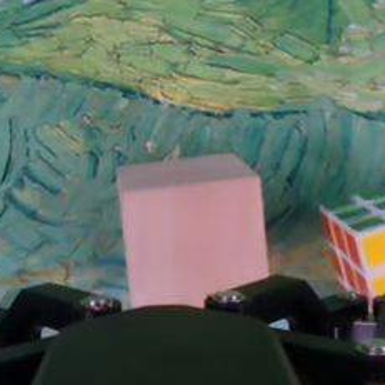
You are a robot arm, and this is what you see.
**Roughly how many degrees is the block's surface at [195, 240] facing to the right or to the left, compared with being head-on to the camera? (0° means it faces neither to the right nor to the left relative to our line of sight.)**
6° right

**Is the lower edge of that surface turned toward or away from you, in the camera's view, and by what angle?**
18° away

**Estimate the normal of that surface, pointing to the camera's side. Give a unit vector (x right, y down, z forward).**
x=0.10, y=0.25, z=-0.96

